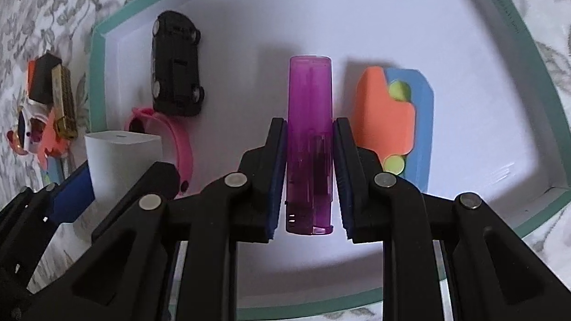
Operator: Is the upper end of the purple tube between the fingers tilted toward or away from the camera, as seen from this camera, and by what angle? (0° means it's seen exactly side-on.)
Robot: 3 degrees away
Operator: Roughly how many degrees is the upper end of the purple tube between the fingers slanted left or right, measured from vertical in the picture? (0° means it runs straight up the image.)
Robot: 1 degree right
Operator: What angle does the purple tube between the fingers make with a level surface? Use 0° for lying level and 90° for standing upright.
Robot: 2 degrees
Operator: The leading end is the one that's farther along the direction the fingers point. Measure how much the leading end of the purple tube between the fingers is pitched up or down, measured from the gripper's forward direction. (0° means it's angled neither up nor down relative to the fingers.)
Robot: 53 degrees up
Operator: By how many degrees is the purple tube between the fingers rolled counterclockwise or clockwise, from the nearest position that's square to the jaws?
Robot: 2 degrees clockwise
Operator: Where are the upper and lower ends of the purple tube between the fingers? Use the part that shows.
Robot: (312, 55) and (308, 234)
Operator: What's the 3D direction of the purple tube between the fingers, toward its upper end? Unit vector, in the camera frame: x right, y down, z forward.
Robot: x=0.04, y=-1.00, z=0.00
